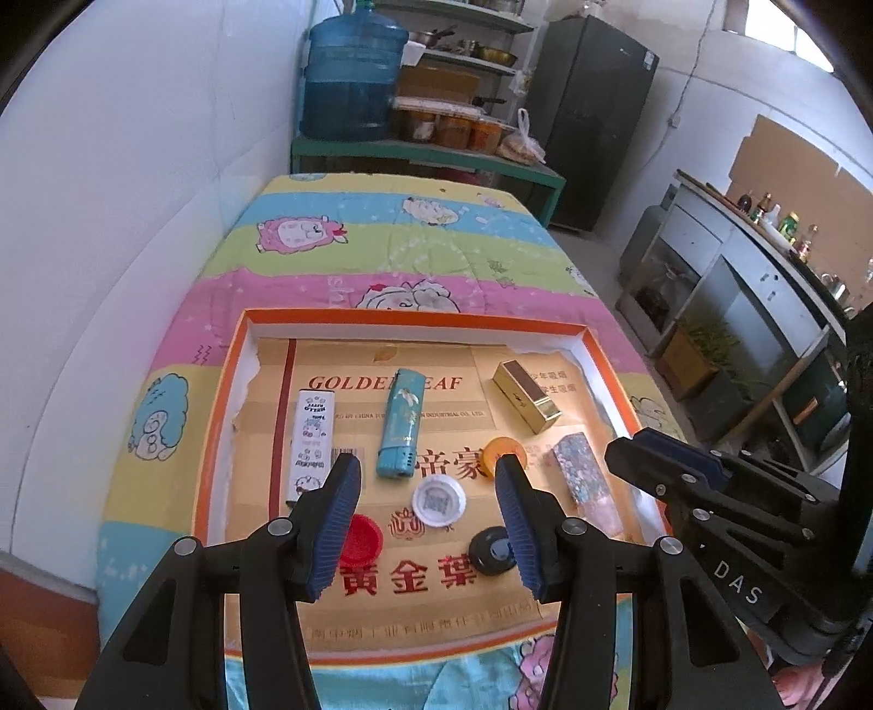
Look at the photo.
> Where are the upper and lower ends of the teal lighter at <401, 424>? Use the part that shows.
<411, 369> and <392, 478>
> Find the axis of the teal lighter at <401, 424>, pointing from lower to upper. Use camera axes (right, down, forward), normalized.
[0.08, -0.68, 0.73]
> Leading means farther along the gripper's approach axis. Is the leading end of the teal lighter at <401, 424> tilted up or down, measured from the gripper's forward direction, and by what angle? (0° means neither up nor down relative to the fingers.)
31° up
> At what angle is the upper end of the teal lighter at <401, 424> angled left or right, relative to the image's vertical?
10° right
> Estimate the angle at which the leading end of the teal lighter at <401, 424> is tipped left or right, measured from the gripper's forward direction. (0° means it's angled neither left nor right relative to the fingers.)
6° right
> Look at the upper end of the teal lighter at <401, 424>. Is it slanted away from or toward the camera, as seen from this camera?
away
